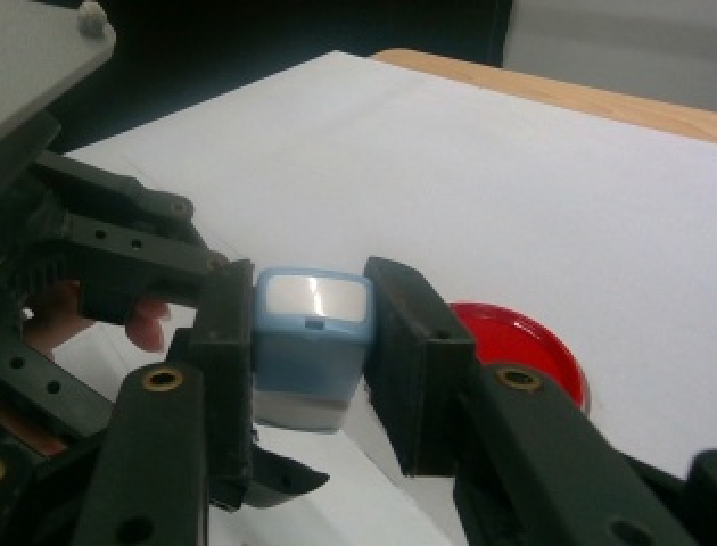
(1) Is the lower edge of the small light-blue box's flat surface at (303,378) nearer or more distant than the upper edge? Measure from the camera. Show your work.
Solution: Normal (right, down, forward): [0.14, 0.62, -0.77]
Result: more distant
